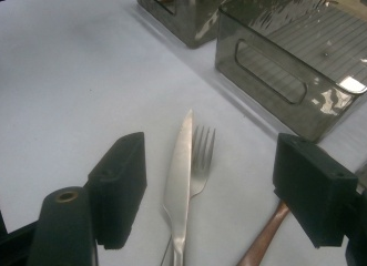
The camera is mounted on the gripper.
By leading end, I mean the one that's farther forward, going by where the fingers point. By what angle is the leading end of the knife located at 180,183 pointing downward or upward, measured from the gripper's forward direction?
upward by 43°
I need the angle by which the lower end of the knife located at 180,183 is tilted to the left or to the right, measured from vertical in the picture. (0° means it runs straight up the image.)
to the left by 5°
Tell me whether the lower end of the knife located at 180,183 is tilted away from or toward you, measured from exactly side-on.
toward me
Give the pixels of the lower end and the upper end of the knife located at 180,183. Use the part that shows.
173,265 and 186,109
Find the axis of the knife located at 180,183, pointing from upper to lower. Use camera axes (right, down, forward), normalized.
x=-0.07, y=0.87, z=-0.48
